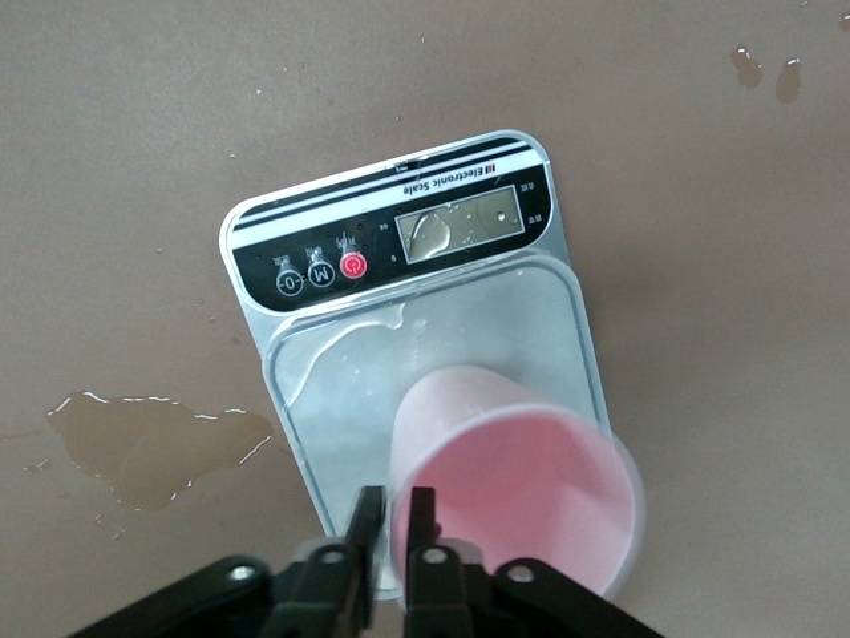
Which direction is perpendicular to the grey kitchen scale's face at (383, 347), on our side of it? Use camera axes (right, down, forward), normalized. [-0.01, 0.06, -1.00]
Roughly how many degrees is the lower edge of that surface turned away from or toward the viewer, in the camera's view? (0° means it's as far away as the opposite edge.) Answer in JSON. {"direction": "away", "degrees": 7}
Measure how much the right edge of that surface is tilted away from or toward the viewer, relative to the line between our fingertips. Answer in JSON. {"direction": "none", "degrees": 0}
